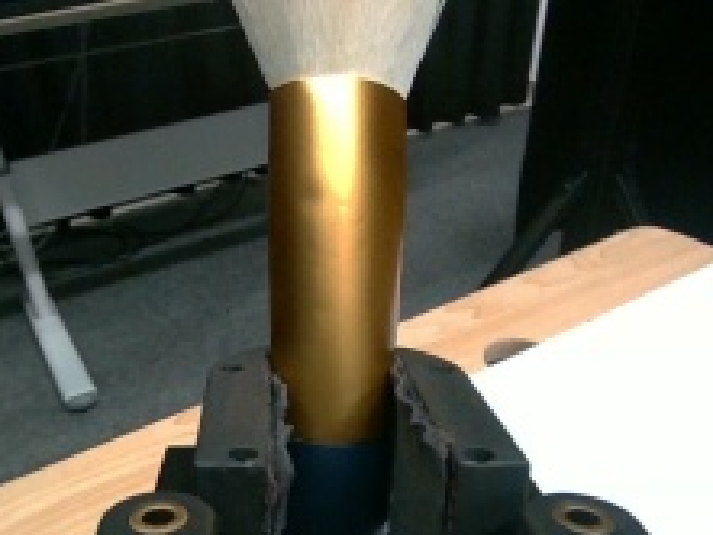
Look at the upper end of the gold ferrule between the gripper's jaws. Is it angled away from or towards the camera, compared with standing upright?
away
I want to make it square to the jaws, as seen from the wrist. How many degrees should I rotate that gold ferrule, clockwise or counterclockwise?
turn it clockwise by 1°
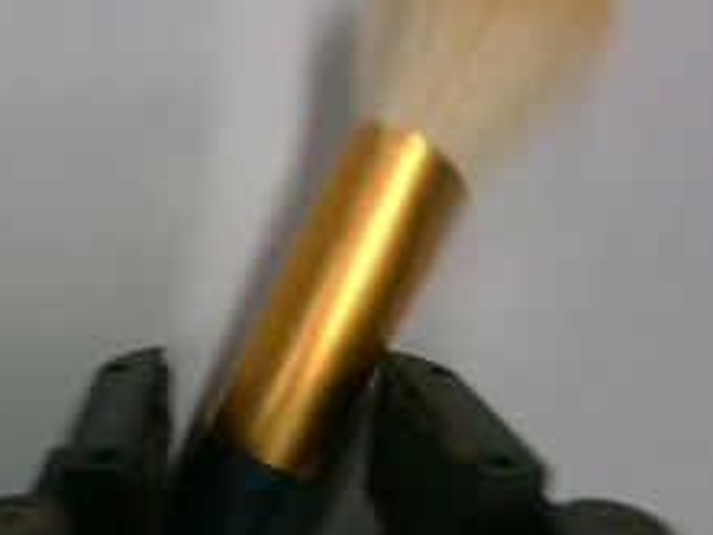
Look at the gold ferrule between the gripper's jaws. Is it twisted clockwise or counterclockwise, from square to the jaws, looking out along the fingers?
clockwise
